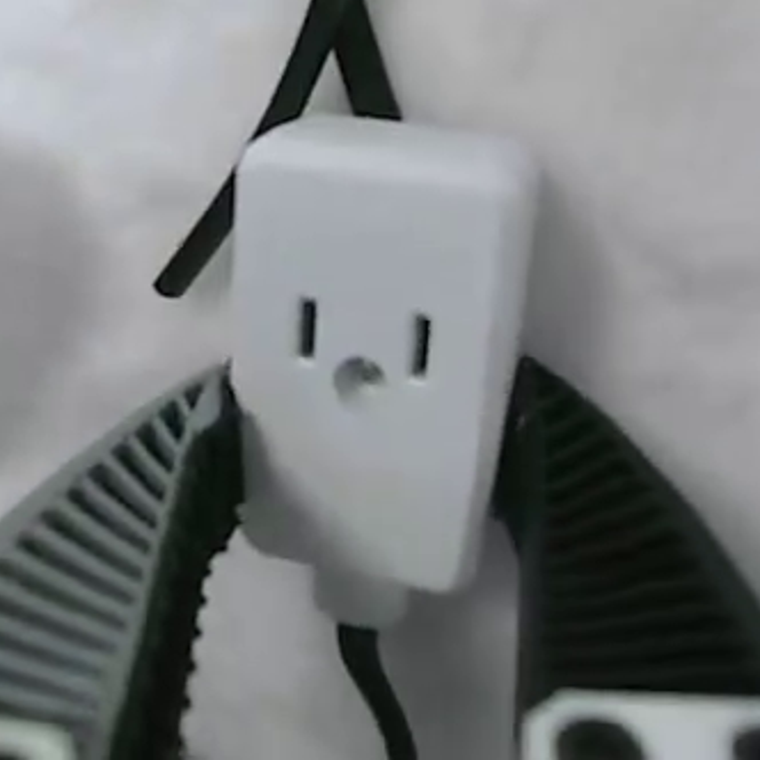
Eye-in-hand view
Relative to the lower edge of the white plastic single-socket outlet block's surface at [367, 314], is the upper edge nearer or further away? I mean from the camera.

nearer

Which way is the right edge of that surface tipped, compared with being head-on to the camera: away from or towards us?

towards

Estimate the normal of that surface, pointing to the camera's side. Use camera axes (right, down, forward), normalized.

x=-0.25, y=0.47, z=-0.85

